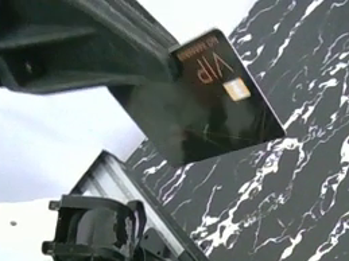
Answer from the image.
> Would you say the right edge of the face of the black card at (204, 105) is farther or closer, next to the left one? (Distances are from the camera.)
closer
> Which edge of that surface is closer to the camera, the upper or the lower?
upper
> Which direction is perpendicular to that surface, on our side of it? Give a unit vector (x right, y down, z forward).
[-0.48, 0.60, -0.64]
